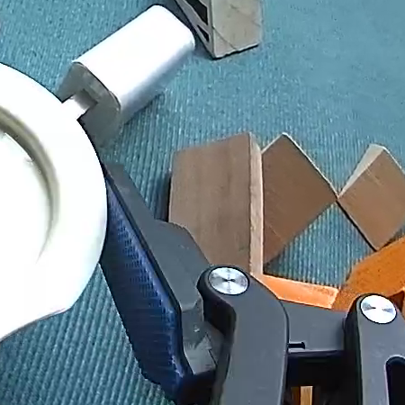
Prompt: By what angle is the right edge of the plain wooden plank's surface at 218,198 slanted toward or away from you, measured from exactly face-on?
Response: 23 degrees toward

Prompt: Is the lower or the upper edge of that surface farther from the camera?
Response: upper

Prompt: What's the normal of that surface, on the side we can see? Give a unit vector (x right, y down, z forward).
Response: x=-0.37, y=-0.39, z=-0.84

